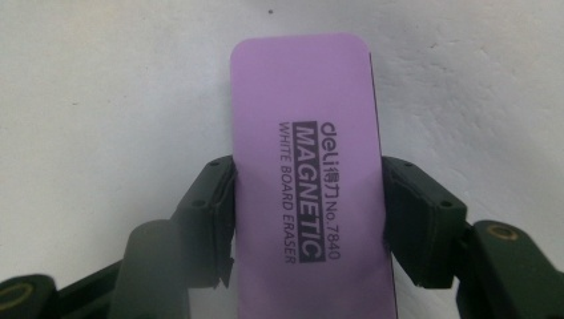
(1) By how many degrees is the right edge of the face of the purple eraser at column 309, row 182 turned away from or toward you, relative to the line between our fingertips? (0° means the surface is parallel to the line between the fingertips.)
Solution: 2° toward
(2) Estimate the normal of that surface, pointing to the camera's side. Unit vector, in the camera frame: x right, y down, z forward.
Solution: [-0.03, -0.12, -0.99]
